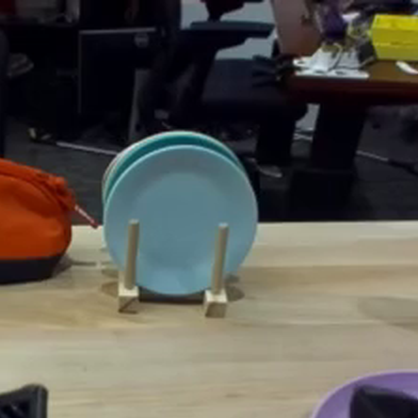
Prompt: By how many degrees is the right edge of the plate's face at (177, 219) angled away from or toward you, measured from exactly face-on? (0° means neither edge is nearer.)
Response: Away from me by 6°.

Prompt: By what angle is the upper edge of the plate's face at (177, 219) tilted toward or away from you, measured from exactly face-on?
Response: Toward me by 16°.

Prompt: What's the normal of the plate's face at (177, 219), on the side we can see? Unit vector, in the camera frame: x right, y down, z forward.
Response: [0.14, 0.27, -0.95]

